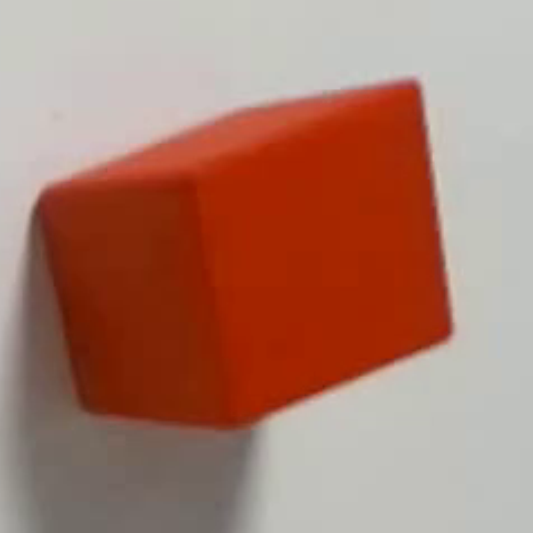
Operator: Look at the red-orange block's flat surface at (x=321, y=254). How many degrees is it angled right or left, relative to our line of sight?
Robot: right by 40 degrees
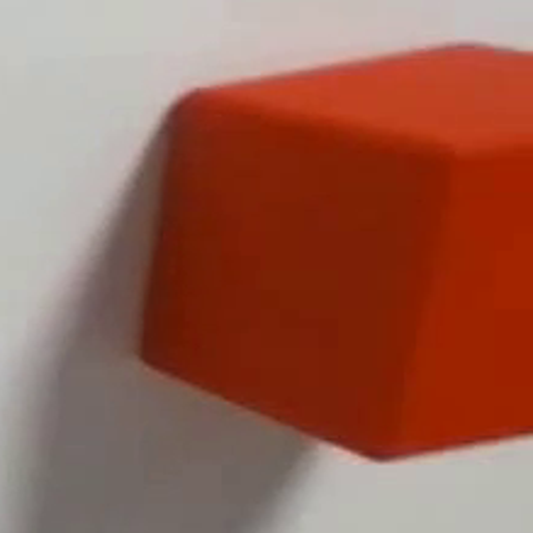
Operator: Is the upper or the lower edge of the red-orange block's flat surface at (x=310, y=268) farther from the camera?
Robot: lower
